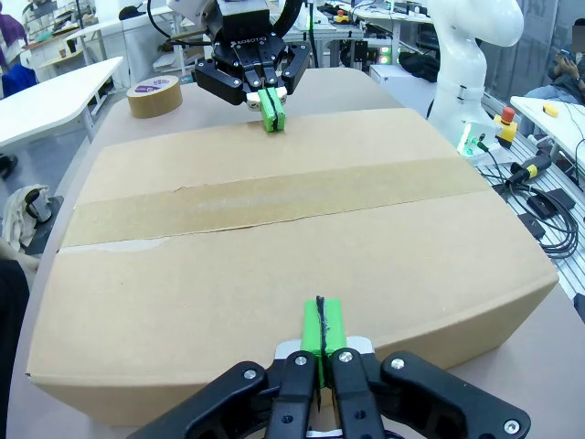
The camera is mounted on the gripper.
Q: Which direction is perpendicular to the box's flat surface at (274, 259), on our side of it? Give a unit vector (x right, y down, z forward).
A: (-0.02, -0.72, -0.70)
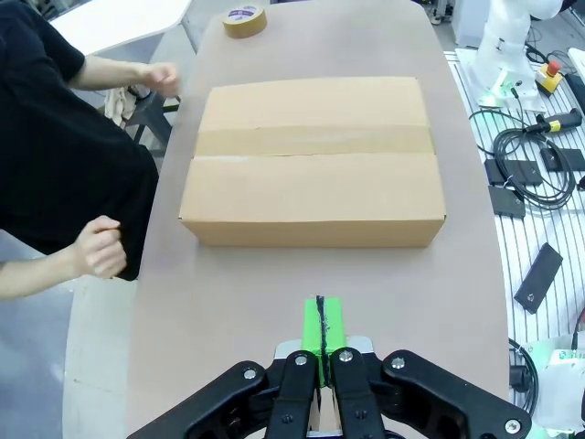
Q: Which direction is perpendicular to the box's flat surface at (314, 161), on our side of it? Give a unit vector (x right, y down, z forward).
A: (-0.14, -0.38, -0.91)
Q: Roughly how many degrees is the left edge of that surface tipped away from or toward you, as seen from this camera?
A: away by 5 deg
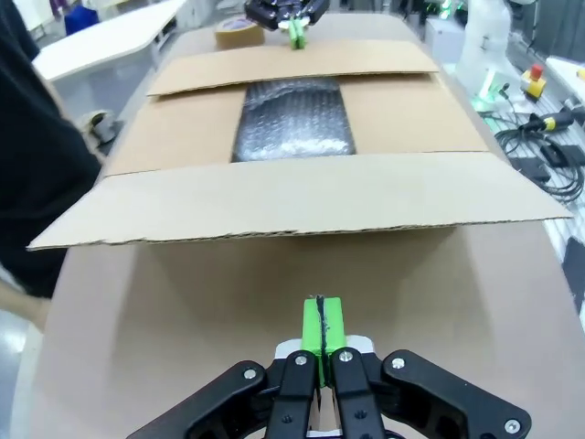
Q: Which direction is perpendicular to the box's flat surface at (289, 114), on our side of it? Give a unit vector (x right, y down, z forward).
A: (-0.07, -0.58, -0.81)
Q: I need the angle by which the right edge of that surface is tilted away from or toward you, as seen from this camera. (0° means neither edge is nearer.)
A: toward by 8 deg
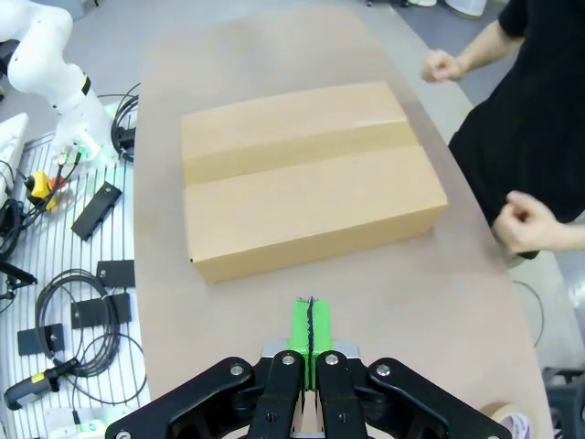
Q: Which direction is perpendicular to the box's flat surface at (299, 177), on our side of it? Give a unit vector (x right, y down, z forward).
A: (-0.03, -0.45, -0.89)
